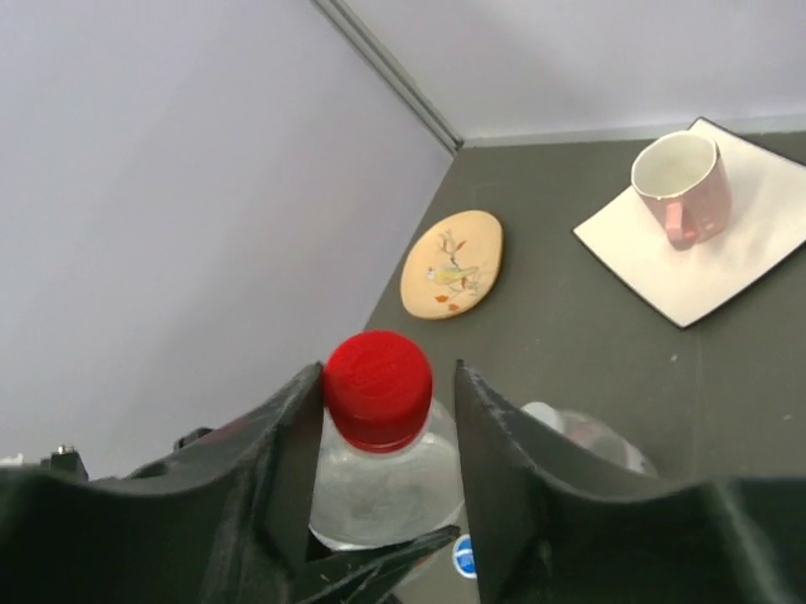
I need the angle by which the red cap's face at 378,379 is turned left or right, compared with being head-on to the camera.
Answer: 4° left
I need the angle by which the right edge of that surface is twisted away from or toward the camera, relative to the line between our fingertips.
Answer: 2° toward
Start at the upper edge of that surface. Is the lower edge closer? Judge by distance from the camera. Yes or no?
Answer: yes
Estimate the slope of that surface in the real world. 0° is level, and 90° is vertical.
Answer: 37°
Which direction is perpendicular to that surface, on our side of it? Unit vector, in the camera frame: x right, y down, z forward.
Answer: x=-0.02, y=-0.58, z=-0.81
